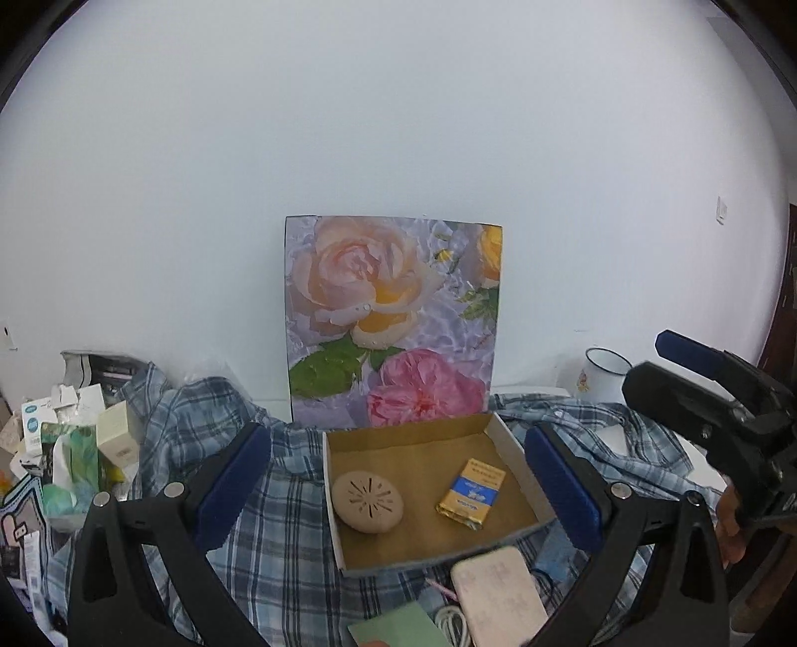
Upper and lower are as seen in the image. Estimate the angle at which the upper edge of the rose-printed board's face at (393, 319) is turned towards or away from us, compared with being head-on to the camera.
towards by 9°

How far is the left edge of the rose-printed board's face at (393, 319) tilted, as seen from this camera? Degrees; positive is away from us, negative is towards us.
-8

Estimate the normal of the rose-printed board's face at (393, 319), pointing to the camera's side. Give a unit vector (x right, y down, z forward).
(0.15, 0.17, -0.97)

